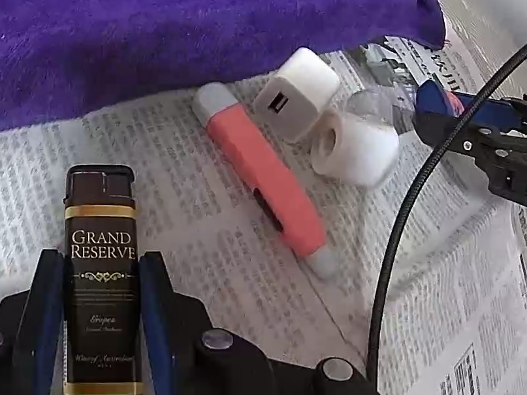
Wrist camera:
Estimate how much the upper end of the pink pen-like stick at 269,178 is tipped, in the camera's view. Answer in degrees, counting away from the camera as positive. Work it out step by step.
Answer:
Ends: upper 202,86; lower 329,274
Axis, lower to upper (right, down, forward): (-0.56, -0.82, 0.10)
Result: 8
